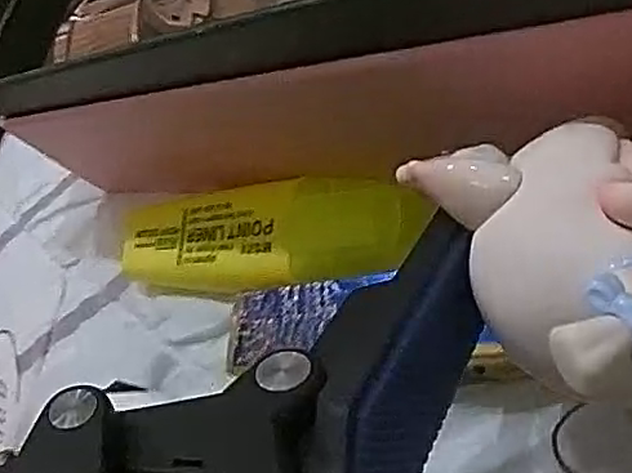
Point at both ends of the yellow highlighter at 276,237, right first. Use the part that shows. 434,211 and 119,257
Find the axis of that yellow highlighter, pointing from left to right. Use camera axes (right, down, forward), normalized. x=0.72, y=-0.12, z=-0.69
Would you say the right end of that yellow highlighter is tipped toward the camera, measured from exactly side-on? Yes
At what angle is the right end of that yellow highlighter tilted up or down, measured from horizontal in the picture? 8° up
